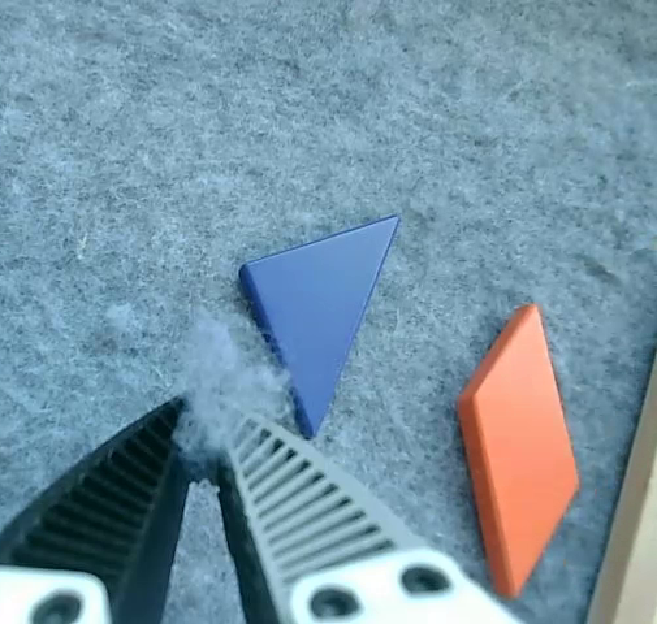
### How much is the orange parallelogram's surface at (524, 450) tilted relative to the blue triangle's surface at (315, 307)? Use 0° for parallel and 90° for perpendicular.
1 degree

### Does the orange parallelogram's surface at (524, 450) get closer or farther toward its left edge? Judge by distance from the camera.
closer

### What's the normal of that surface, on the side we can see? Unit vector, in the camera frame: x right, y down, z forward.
x=0.31, y=-0.22, z=-0.92

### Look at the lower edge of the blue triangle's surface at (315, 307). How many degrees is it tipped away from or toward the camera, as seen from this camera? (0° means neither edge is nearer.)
13 degrees toward the camera

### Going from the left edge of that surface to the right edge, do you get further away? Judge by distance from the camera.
yes

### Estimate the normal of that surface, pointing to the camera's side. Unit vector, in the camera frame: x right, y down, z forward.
x=0.29, y=-0.21, z=-0.93

